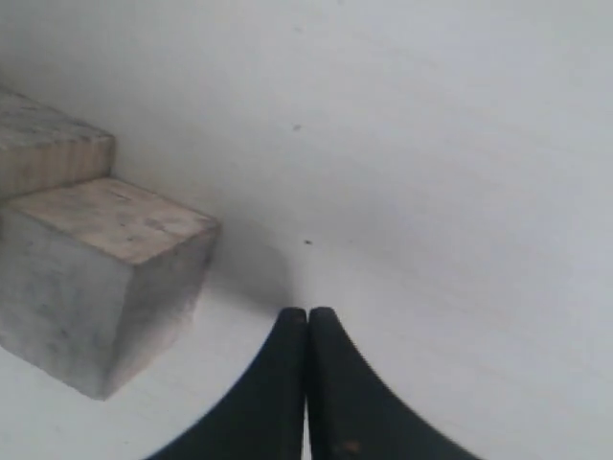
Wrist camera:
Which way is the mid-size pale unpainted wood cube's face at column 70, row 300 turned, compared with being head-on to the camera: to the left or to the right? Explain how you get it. Normal (right, down, forward): (-0.27, 0.27, -0.93)
Result: To the left.
